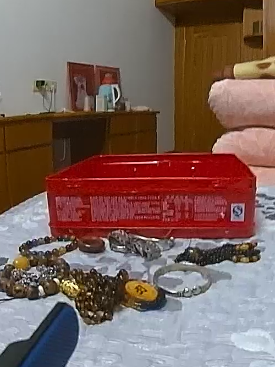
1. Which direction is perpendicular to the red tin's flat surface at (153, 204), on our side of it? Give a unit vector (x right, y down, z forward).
(-0.17, 0.18, -0.97)
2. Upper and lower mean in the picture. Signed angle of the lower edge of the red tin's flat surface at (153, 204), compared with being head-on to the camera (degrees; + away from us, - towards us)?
14
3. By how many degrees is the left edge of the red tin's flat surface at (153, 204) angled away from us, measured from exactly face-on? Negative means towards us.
7
